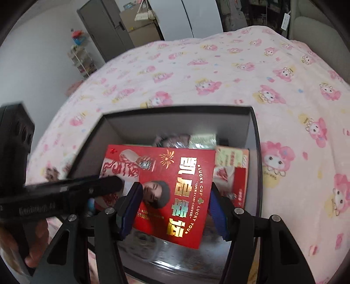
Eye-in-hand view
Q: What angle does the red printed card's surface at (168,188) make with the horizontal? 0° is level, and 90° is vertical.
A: 14 degrees
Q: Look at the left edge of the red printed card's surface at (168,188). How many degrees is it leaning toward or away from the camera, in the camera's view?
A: 24 degrees away
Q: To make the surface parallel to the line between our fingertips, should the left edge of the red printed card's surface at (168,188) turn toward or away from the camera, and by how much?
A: Turn it 22 degrees toward the camera
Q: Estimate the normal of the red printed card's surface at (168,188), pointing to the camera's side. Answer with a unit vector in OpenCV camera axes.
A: [-0.36, -0.37, -0.86]
